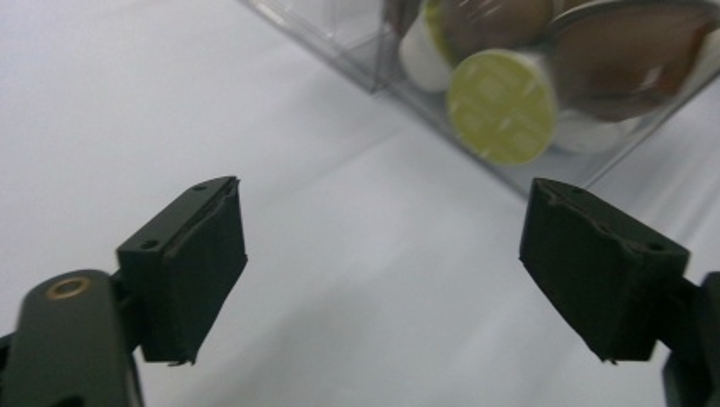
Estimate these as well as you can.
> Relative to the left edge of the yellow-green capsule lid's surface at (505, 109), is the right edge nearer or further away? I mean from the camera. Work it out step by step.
Normal (right, down, forward): [-0.70, 0.56, -0.45]
Result: nearer
